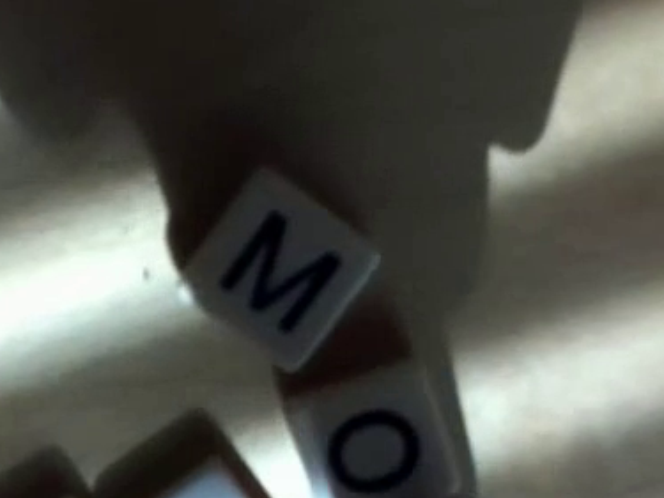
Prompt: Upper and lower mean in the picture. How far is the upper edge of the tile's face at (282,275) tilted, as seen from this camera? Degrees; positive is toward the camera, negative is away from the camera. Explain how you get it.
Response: Normal (right, down, forward): x=0.09, y=0.13, z=-0.99
Result: 8

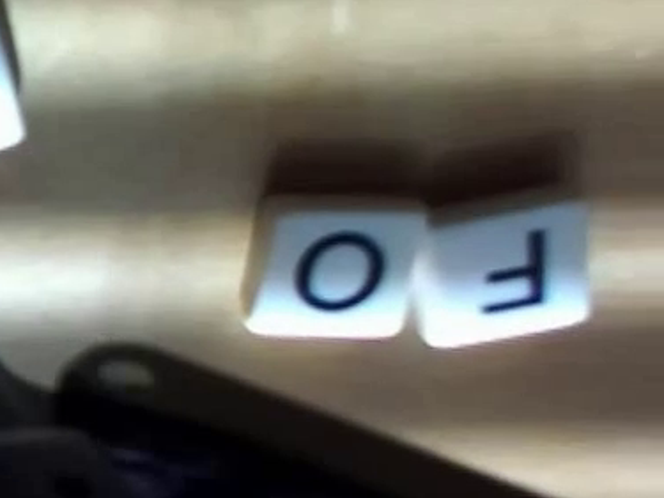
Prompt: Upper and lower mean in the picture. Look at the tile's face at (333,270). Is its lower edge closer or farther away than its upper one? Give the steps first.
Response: Normal (right, down, forward): x=0.39, y=0.44, z=-0.81
Result: farther away

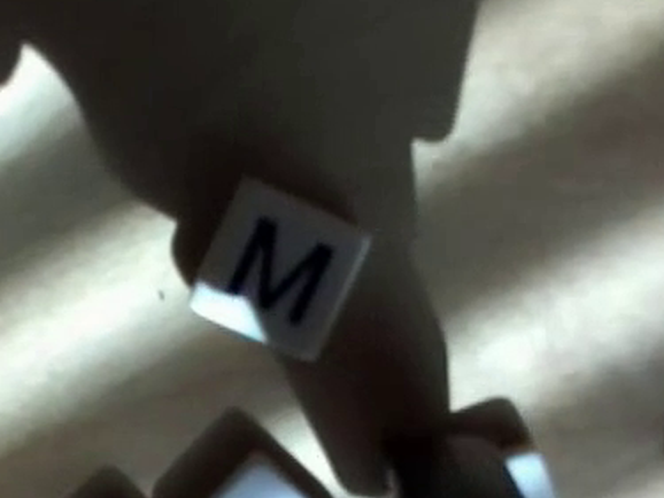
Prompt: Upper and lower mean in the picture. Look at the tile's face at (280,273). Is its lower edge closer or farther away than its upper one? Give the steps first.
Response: Normal (right, down, forward): x=0.00, y=0.14, z=-0.99
Result: farther away

